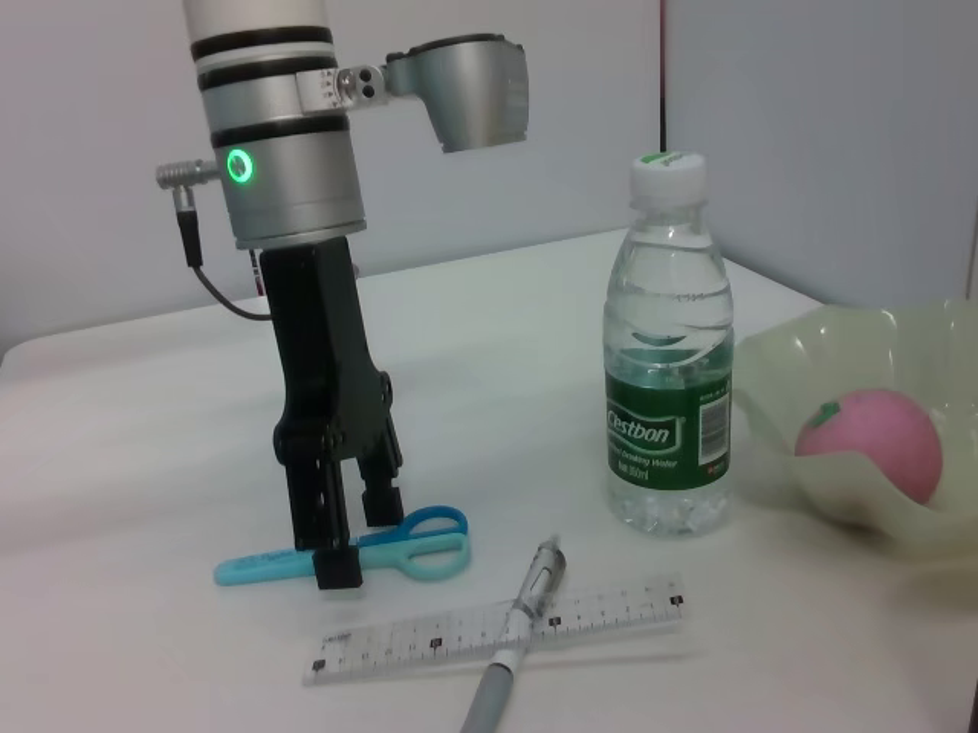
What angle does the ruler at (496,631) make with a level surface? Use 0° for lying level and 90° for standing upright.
9°
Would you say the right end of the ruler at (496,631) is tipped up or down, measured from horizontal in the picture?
up
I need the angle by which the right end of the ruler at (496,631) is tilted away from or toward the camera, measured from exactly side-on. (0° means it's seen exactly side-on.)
toward the camera by 9°
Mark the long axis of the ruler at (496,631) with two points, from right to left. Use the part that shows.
(685,599) and (303,665)
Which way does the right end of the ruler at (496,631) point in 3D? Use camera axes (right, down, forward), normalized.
[0.97, -0.20, -0.12]
